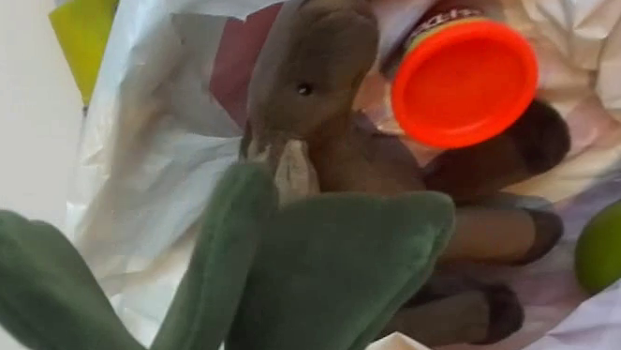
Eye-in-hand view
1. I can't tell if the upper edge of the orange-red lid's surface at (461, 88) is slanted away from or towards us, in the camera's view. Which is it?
towards
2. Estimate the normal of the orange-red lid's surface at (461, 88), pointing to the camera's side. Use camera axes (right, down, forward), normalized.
(0.02, 0.40, -0.92)
